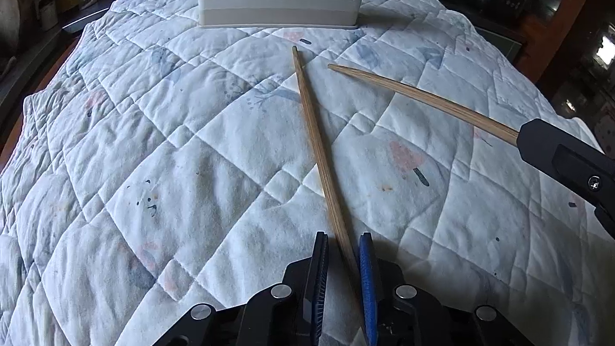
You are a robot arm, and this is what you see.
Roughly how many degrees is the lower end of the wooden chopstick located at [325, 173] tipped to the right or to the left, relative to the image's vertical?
To the right by 15°
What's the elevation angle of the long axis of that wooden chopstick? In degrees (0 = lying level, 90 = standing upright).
0°
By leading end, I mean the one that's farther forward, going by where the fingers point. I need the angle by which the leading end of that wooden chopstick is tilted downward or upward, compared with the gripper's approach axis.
Upward by 42°
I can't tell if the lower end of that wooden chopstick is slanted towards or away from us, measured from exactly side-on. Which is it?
Towards us
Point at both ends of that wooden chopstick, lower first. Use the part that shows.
[360, 298] and [294, 46]
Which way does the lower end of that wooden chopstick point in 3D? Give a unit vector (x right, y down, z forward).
x=0.17, y=0.81, z=-0.56
